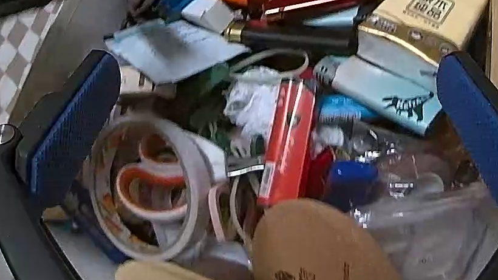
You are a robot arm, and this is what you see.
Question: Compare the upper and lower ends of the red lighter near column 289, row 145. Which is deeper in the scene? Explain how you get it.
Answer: Ends: upper column 299, row 80; lower column 278, row 209
Axis, lower to upper (right, down, forward): [0.19, -0.97, 0.14]
Result: The upper end

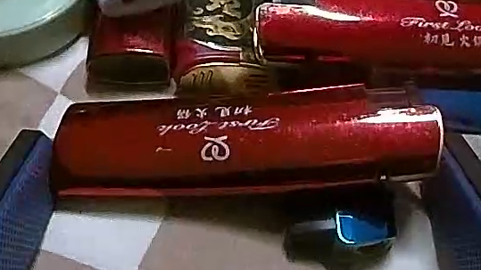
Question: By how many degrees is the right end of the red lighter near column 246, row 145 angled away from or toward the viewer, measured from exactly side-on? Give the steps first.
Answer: Ends: right column 442, row 125; left column 49, row 153
Axis, left to right (right, down, forward): [0.99, -0.07, -0.10]
Result: 6 degrees toward the viewer

